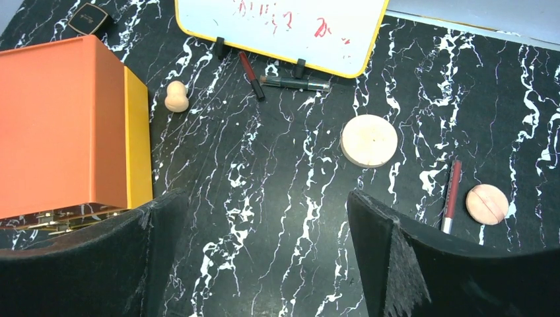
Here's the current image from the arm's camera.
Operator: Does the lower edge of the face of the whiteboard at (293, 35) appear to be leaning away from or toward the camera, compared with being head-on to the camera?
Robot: Away.
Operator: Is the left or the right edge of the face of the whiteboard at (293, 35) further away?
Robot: Left.
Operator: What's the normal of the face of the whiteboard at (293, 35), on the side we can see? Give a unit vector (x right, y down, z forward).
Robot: x=-0.33, y=0.53, z=-0.78
